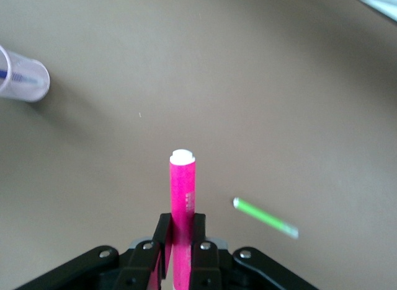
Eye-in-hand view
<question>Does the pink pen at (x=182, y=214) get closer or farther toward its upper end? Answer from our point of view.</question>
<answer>Closer.</answer>
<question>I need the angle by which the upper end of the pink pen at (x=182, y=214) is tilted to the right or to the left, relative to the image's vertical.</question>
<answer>Right by 1 deg.</answer>
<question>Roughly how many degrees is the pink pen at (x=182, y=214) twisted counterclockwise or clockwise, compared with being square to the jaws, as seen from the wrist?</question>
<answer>CW by 3 deg.</answer>
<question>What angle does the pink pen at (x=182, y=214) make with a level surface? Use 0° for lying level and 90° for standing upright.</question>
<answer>18 deg.</answer>
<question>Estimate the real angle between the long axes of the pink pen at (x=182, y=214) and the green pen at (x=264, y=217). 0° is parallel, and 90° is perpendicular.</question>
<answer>65 deg.</answer>
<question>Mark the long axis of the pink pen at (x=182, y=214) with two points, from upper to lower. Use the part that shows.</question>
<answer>(x=182, y=149) and (x=181, y=289)</answer>
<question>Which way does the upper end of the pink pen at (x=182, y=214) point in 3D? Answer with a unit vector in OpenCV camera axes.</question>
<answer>[0.03, -0.94, -0.35]</answer>
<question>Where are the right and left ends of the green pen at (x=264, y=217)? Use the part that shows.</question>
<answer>(x=298, y=235) and (x=233, y=200)</answer>
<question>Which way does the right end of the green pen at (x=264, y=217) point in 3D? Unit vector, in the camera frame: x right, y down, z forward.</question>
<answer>[0.88, 0.48, 0.01]</answer>
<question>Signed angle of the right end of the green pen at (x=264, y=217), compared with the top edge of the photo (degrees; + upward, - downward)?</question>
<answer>-28</answer>
